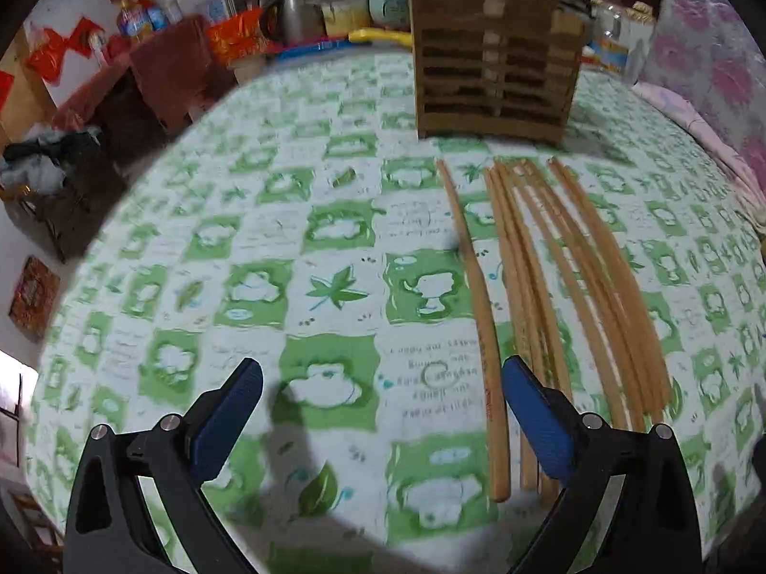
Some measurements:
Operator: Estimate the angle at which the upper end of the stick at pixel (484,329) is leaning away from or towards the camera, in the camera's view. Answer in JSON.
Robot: {"direction": "away", "degrees": 35}
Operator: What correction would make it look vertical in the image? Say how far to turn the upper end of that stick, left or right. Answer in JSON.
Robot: {"turn": "right", "degrees": 10}
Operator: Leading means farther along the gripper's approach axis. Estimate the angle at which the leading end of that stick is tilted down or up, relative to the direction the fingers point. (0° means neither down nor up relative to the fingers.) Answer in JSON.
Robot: {"direction": "up", "degrees": 39}
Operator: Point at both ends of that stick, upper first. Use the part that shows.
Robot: (442,158) and (503,501)
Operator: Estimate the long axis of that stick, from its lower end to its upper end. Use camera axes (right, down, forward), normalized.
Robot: [0.00, -0.83, 0.56]
